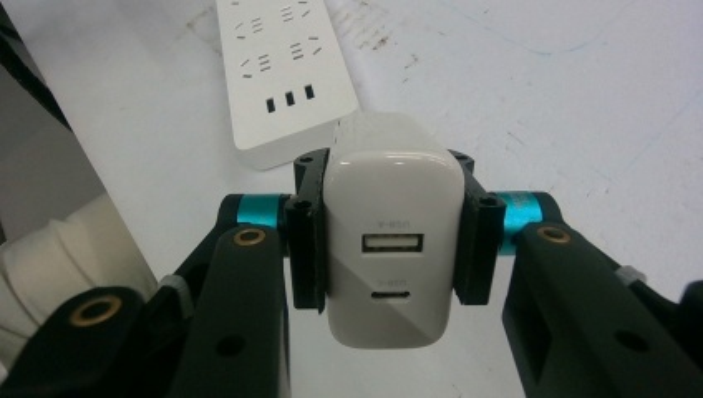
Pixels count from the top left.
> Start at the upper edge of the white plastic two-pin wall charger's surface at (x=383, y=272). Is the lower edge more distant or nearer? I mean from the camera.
More distant
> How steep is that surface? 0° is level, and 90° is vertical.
46 degrees
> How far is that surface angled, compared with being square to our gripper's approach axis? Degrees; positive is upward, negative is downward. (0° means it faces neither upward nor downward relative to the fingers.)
-4
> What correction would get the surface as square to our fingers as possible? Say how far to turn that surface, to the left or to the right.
Turn it 1 degree to the right
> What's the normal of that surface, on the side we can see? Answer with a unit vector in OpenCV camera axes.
x=-0.02, y=0.37, z=-0.93
